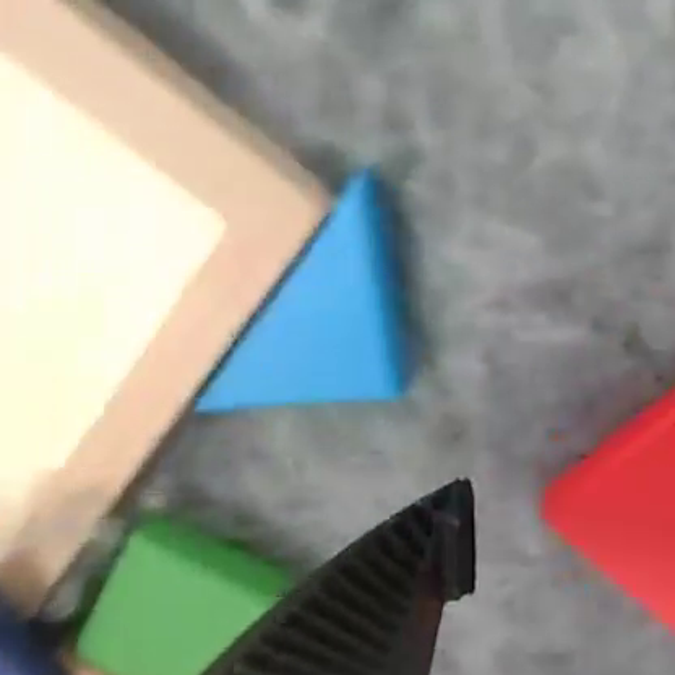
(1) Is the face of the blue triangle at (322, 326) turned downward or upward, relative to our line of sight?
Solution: Down
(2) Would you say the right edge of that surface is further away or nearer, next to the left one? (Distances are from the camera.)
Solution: Nearer
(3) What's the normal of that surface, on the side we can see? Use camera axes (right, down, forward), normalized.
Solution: x=-0.26, y=0.35, z=-0.90
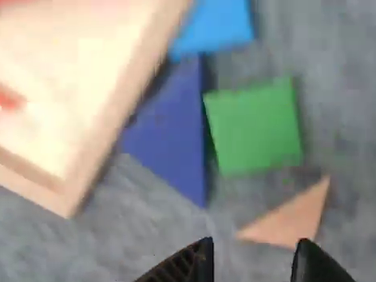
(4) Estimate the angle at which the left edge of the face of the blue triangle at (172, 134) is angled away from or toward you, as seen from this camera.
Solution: Away by 5 deg
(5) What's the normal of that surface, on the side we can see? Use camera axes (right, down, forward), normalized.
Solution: x=-0.04, y=0.22, z=-0.97
